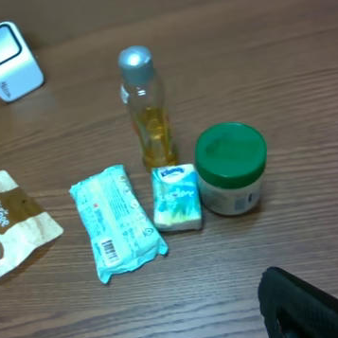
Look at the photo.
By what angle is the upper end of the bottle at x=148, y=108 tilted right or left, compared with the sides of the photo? Left by 15°
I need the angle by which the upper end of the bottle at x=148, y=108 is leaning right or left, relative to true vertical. 0°
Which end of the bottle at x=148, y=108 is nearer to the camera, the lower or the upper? Upper
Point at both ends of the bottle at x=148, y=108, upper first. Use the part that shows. x=130, y=46 and x=164, y=167
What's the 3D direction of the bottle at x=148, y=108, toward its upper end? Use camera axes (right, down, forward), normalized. [-0.17, -0.66, -0.74]
